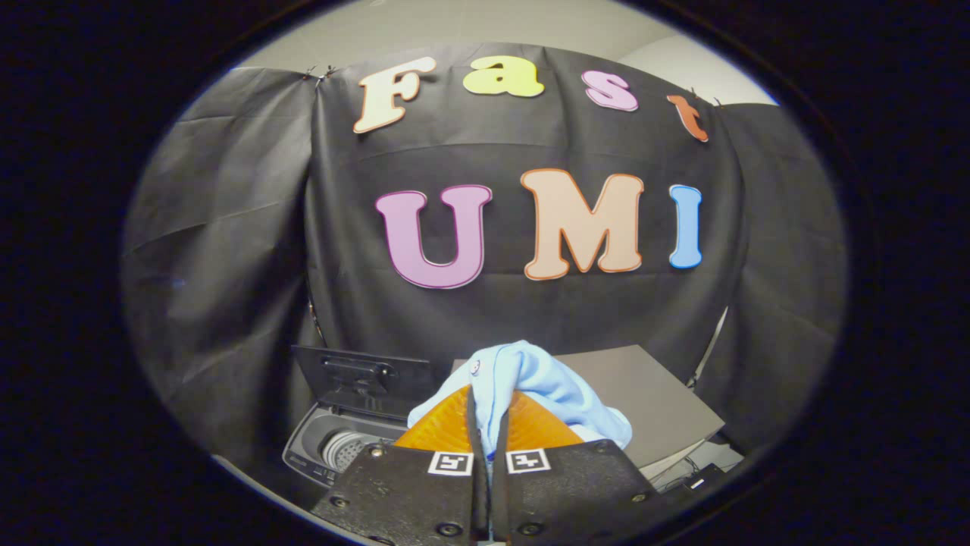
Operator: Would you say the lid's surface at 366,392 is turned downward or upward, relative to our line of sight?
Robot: down
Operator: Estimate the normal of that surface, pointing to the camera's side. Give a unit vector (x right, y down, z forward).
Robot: x=0.01, y=0.18, z=-0.98
